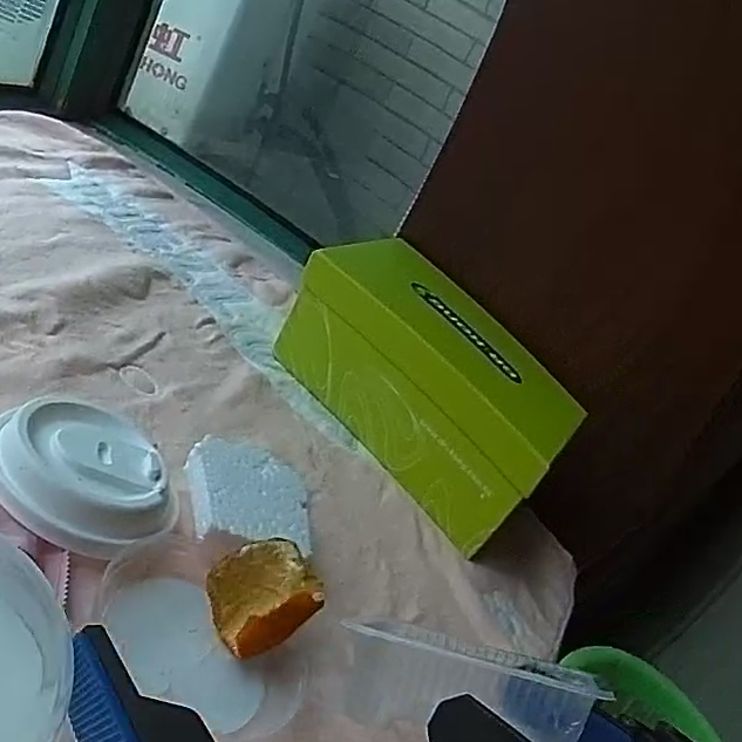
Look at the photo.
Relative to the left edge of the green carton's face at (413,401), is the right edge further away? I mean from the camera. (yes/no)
no
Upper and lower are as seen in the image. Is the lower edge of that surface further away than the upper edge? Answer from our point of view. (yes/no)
yes
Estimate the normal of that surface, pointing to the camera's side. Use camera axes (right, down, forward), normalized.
x=-0.47, y=0.19, z=-0.86
